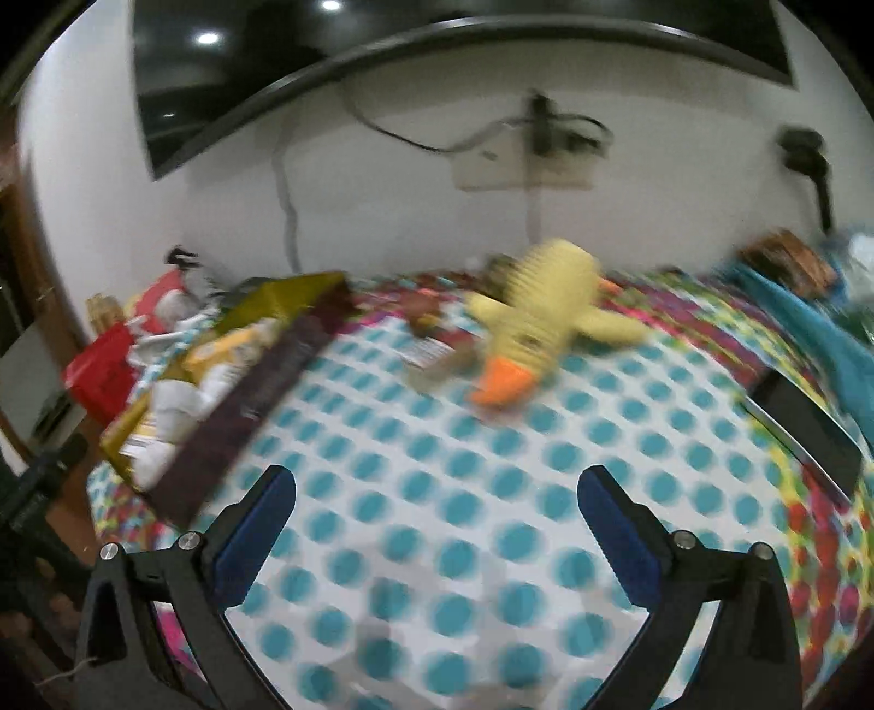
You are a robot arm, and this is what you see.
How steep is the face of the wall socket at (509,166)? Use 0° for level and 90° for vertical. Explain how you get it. Normal (right, down, forward): x=-0.27, y=0.62, z=-0.73
Up: x=-0.17, y=-0.80, z=-0.58
Result: 88 degrees
